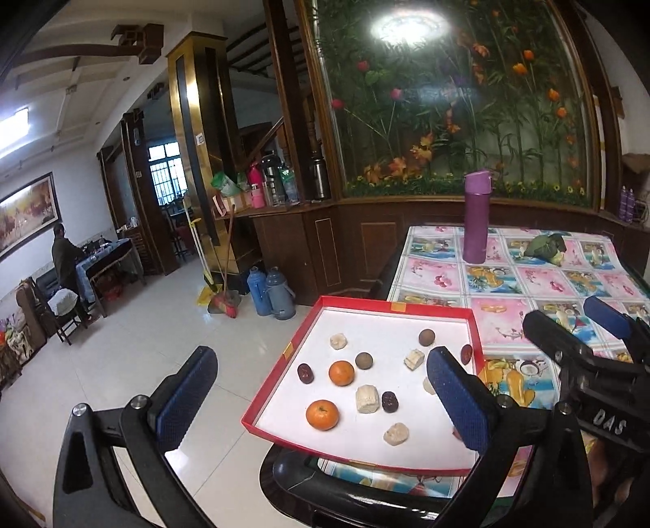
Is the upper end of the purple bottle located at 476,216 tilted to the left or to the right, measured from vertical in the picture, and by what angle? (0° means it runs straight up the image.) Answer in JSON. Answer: {"direction": "right", "degrees": 3}
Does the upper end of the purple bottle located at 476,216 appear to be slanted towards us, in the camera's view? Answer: Yes.
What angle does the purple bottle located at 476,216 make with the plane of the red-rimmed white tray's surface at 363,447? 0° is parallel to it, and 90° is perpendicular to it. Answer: 88°.
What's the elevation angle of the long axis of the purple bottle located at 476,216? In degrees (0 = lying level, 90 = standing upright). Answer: 87°.
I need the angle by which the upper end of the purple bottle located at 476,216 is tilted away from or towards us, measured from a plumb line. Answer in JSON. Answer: {"direction": "towards", "degrees": 2}
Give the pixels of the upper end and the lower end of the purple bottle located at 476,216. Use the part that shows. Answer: 477,169 and 472,263
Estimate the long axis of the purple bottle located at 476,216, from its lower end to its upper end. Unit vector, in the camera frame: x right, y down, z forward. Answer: [-0.15, -0.89, -0.43]
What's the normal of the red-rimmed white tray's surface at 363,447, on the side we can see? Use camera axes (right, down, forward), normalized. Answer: [-0.11, -0.89, -0.43]
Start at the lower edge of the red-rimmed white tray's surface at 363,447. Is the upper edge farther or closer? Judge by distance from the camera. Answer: Farther.
